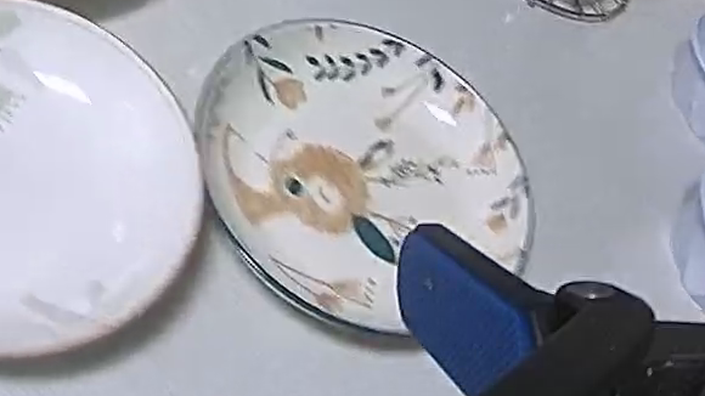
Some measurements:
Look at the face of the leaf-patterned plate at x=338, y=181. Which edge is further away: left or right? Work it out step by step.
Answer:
Normal (right, down, forward): [0.39, -0.50, -0.77]
Result: The right edge
